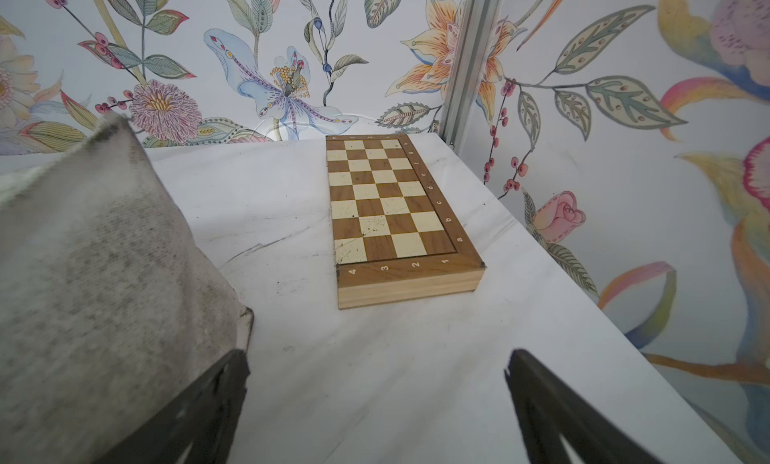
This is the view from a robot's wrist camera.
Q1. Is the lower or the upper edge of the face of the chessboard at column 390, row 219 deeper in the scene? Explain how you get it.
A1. Normal (right, down, forward): x=0.08, y=-0.73, z=-0.68
Result: upper

